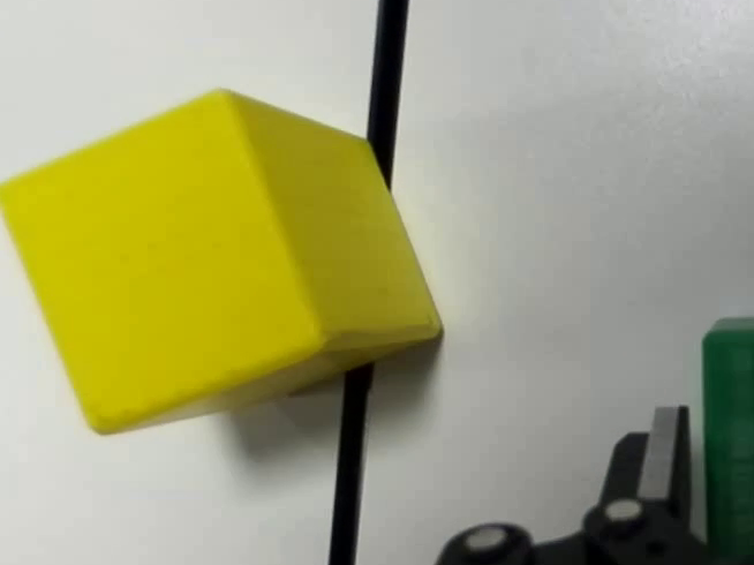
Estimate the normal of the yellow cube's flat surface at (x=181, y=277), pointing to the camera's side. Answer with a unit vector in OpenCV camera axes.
[-0.45, -0.01, -0.89]
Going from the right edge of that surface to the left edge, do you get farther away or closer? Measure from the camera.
Farther away
